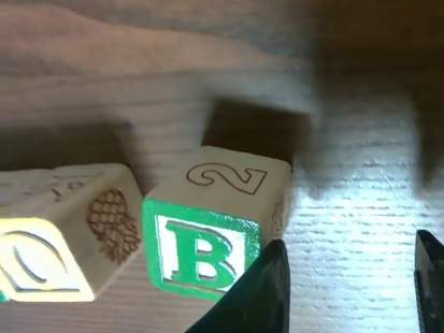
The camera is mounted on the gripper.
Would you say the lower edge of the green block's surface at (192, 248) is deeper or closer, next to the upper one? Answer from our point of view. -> Deeper.
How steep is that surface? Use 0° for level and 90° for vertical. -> 5°.
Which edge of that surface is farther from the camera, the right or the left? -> Left.
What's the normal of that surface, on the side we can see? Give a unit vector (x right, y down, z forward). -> (-0.42, 0.39, -0.82)
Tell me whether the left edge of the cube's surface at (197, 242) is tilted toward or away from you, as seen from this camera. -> Away.
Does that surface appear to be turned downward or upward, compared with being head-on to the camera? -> Down.
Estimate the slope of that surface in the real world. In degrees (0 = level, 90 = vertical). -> 5°.
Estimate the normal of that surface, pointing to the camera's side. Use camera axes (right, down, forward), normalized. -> (-0.42, 0.38, -0.82)
